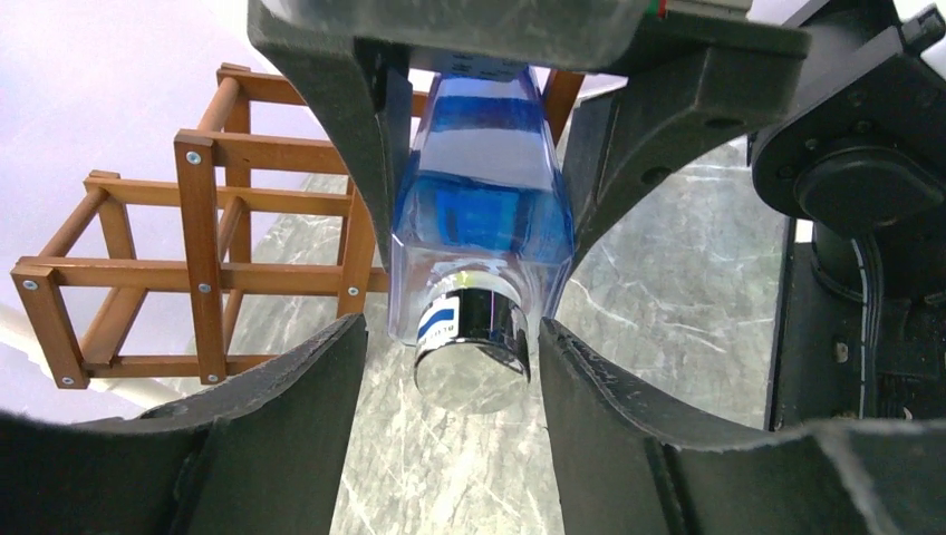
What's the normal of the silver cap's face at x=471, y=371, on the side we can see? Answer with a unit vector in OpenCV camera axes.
[-0.02, 0.56, -0.83]
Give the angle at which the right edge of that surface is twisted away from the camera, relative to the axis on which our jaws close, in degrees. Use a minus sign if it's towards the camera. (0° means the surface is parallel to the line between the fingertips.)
-1
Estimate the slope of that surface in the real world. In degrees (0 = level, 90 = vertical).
79 degrees
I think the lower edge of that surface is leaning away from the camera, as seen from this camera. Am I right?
yes
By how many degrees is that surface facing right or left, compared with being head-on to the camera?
left by 2 degrees
